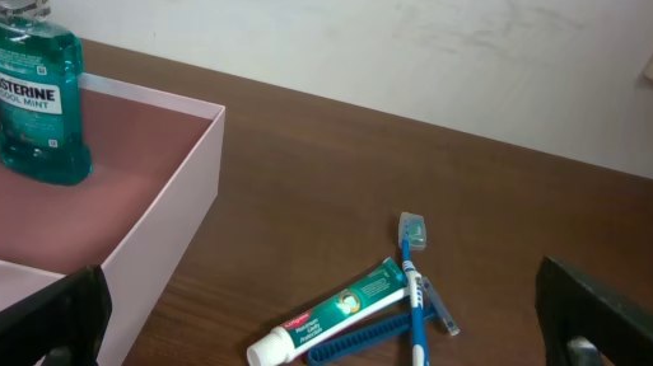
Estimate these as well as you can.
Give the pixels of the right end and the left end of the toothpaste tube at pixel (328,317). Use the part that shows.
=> (405,277) and (247,359)
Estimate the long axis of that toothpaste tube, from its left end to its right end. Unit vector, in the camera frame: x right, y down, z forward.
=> (0.73, -0.17, 0.66)
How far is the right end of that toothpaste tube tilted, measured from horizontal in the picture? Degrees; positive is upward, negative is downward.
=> 28
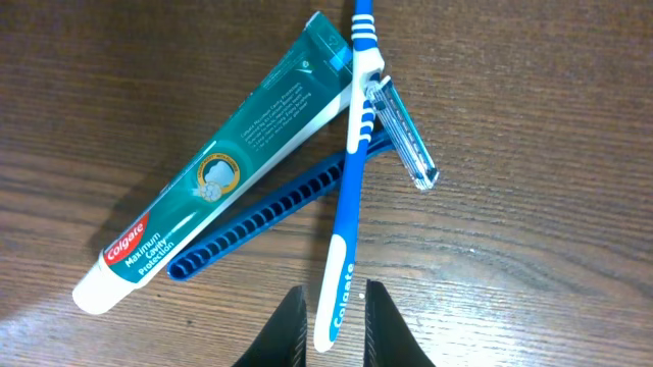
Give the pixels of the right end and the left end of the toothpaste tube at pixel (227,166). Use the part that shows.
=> (352,48) and (80,308)
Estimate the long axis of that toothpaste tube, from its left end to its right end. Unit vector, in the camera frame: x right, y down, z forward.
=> (0.72, -0.69, 0.02)
